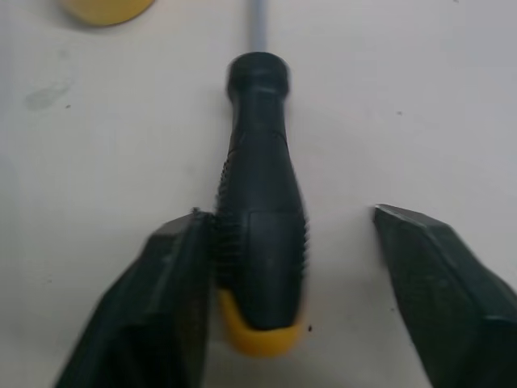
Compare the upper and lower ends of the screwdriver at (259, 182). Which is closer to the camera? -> the lower end
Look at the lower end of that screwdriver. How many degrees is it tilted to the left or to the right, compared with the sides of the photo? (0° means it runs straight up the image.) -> 1 degree to the right
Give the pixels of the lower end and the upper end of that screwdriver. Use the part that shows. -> (263, 356) and (256, 0)
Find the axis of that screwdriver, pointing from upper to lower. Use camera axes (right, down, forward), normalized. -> x=0.01, y=0.90, z=-0.43
